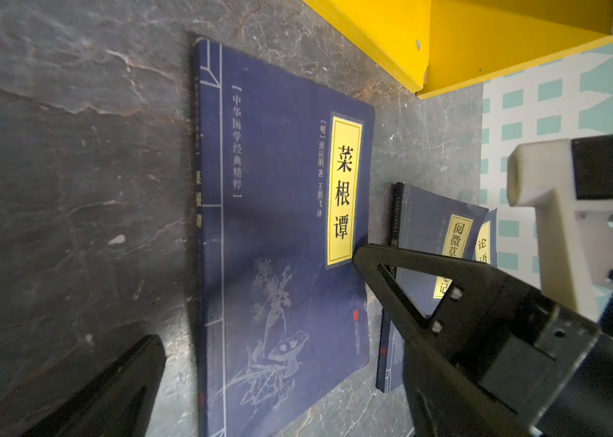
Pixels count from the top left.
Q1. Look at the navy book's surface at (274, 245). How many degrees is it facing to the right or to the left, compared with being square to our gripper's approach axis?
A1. 40 degrees right.

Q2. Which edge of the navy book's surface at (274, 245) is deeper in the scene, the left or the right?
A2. Right.

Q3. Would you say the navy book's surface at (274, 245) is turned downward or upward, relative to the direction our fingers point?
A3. Up.

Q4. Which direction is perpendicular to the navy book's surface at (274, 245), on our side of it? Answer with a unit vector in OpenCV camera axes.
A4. [0.70, 0.06, -0.71]

